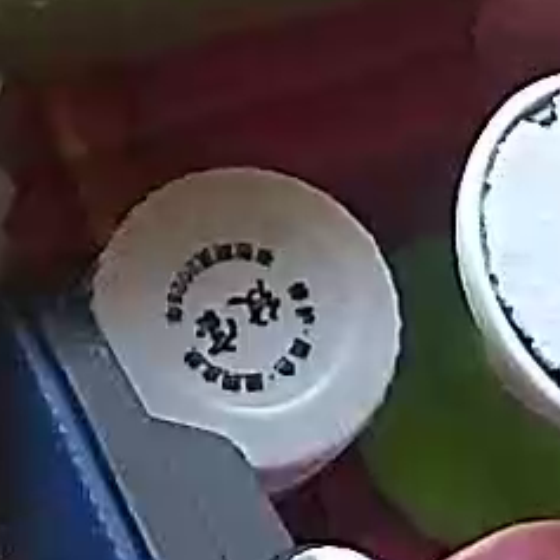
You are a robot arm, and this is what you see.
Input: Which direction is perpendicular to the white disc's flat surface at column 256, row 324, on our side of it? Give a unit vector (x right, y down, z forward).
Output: x=0.26, y=-0.43, z=-0.86
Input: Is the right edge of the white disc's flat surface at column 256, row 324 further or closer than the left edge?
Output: further
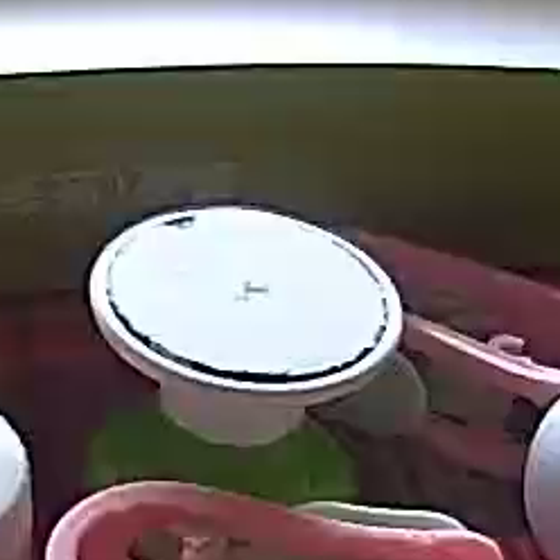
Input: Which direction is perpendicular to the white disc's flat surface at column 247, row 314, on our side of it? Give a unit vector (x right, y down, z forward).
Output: x=0.13, y=-0.80, z=-0.59
